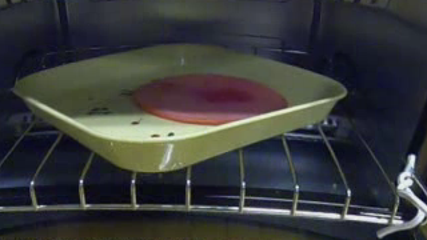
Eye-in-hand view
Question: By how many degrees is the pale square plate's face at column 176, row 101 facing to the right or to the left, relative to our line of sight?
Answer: to the right by 2°

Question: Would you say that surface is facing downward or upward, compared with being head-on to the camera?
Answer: upward

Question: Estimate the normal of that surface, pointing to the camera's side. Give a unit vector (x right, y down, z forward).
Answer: [0.07, -0.89, -0.45]

